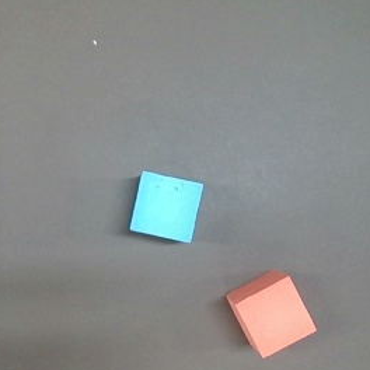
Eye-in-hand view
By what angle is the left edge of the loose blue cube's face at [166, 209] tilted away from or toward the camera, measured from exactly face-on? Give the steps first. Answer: Normal (right, down, forward): [0.16, -0.02, -0.99]
Result: Toward by 8 degrees
